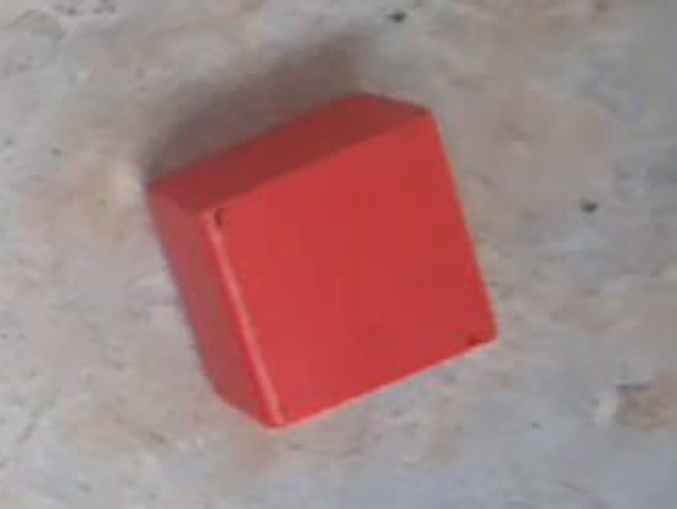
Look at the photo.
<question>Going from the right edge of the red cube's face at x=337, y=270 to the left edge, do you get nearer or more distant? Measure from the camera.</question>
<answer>nearer</answer>
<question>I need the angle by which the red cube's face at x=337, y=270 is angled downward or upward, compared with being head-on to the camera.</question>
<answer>down by 17 degrees</answer>
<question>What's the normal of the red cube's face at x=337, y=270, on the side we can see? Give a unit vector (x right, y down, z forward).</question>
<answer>[0.53, 0.24, -0.82]</answer>
